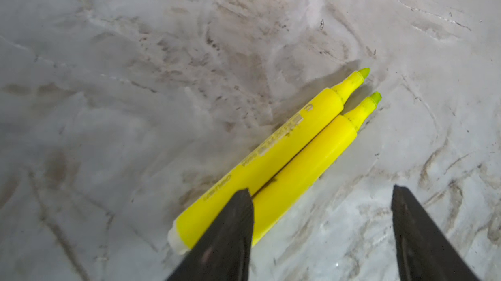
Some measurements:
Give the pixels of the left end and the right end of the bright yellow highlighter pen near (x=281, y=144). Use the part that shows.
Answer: (x=168, y=241) and (x=369, y=69)
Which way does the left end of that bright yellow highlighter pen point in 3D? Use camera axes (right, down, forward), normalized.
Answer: (-0.81, 0.59, 0.03)
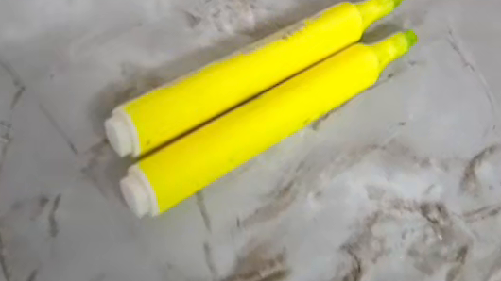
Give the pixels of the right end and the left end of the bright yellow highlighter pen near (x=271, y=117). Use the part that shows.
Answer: (x=414, y=33) and (x=127, y=202)
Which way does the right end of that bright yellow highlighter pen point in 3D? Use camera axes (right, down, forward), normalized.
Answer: (0.79, -0.44, 0.42)
